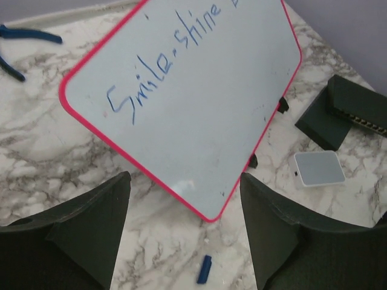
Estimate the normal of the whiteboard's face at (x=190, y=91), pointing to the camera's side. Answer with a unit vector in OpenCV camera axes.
[0.64, 0.09, -0.76]

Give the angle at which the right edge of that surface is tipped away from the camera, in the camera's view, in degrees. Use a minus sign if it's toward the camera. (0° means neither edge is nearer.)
39

